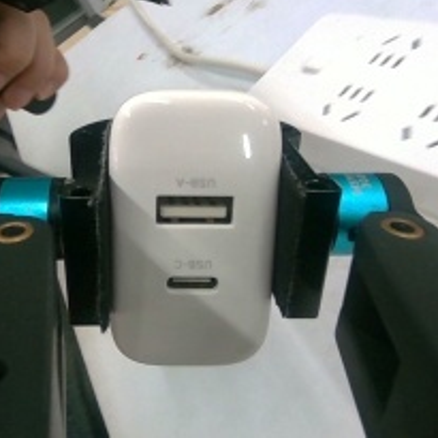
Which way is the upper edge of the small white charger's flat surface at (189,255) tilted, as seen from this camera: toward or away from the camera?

Toward the camera.

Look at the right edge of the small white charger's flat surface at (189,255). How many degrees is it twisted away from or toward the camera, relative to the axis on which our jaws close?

Toward the camera by 4 deg.

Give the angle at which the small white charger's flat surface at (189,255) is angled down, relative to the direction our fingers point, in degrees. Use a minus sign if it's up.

-6

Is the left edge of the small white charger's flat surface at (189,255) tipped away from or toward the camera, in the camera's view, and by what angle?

Toward the camera by 2 deg.

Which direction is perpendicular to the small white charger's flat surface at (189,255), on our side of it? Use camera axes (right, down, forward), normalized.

(0.09, 0.29, -0.95)

